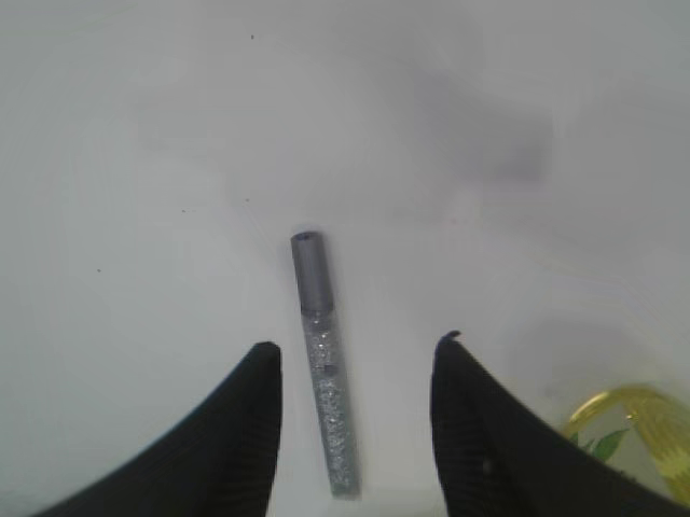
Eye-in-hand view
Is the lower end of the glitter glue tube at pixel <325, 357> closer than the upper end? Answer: no
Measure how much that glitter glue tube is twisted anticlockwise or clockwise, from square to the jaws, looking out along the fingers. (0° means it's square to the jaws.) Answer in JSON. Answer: {"direction": "anticlockwise", "degrees": 8}
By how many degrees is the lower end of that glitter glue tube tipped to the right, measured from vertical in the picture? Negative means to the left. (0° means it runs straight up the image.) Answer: 9
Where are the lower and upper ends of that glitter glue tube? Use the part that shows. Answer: <347, 498> and <306, 232>
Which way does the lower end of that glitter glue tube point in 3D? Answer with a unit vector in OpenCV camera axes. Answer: [0.12, 0.93, 0.36]
